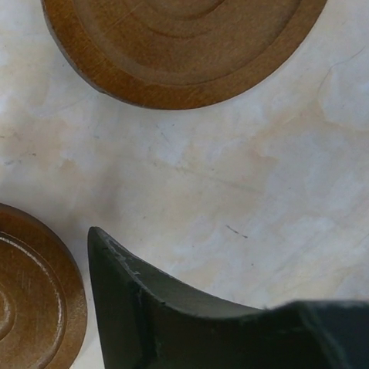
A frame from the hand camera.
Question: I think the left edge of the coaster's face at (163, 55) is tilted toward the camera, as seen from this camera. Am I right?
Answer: Yes.

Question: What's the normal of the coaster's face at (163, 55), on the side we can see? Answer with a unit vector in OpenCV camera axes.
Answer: (0.38, 0.18, -0.91)

